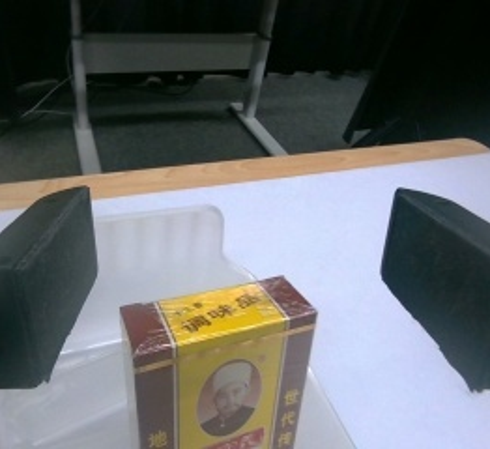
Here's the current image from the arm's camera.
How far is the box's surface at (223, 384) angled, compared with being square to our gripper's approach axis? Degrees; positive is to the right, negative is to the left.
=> 21
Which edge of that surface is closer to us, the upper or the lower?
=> the upper edge
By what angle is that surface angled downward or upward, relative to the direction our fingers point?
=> downward by 7°
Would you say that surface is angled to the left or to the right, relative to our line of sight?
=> to the right
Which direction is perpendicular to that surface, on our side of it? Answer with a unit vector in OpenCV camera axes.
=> (0.42, 0.39, -0.82)
